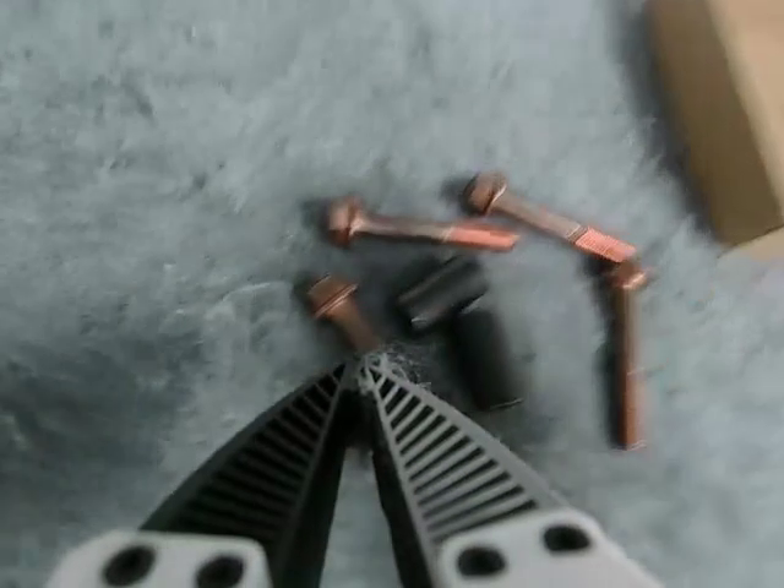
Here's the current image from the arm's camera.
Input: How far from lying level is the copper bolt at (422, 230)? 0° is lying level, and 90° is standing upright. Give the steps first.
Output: Ends: right (518, 241); left (328, 219)
Axis, left to right (right, down, forward): x=0.96, y=0.08, z=0.26
Up: x=0.23, y=-0.33, z=-0.91
Result: 3°
